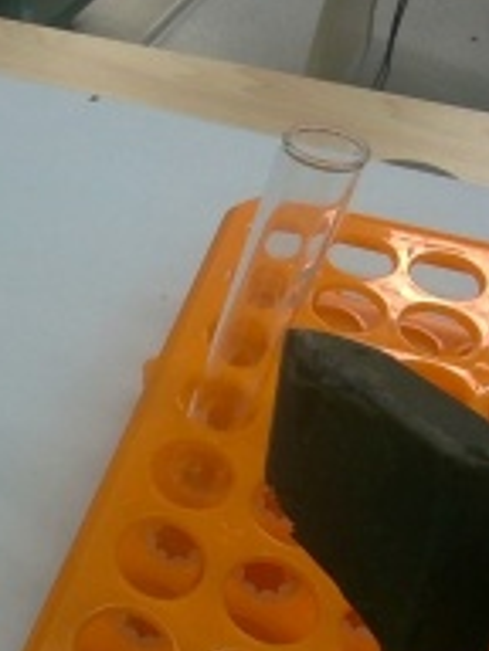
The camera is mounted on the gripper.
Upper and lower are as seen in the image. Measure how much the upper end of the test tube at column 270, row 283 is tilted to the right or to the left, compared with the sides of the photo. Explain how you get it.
Ends: upper column 335, row 130; lower column 211, row 423
Result: 23° right

